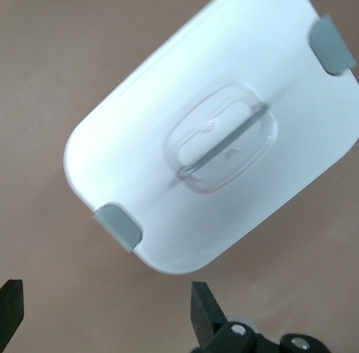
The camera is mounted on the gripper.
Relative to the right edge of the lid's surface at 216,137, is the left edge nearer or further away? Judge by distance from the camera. Nearer
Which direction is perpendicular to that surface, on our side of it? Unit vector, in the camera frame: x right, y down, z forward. (0.24, 0.24, -0.94)
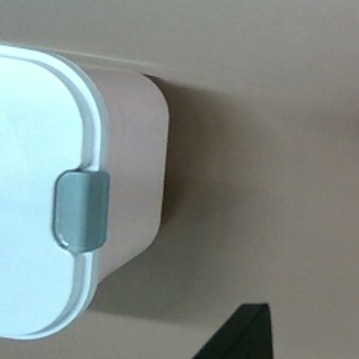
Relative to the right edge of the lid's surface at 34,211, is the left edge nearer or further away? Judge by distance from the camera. Further away
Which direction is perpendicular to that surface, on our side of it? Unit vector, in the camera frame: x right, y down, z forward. (-0.49, 0.20, -0.85)
